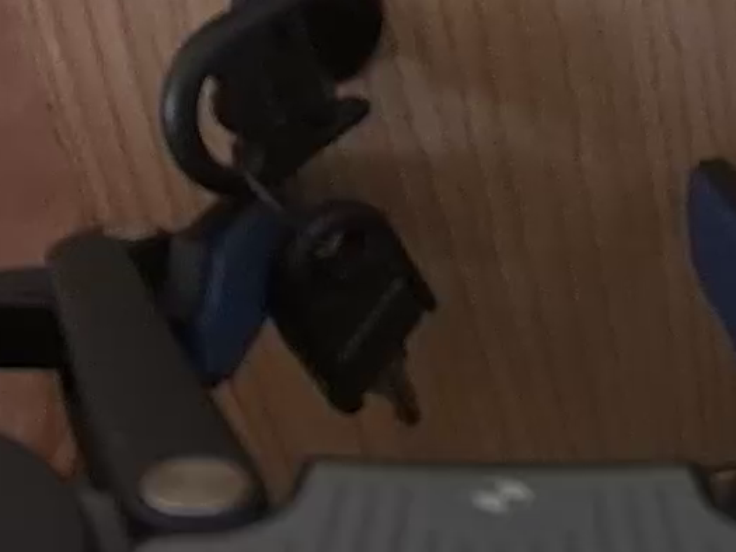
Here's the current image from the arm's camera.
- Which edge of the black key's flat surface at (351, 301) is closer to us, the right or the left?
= left
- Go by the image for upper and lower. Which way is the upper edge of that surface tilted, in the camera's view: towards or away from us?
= towards
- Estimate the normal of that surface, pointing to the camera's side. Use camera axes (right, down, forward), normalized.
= (0.60, 0.22, -0.77)
